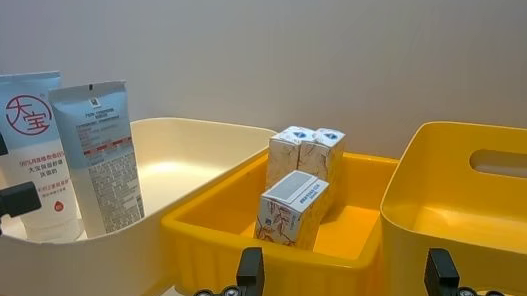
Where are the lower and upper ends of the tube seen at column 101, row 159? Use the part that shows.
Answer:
column 115, row 232 and column 87, row 82
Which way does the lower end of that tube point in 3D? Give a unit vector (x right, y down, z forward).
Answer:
(0.09, 0.99, 0.14)
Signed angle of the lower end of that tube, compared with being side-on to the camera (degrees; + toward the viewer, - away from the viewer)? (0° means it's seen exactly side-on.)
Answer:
-8
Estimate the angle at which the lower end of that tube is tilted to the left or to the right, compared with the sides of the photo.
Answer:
right by 11 degrees
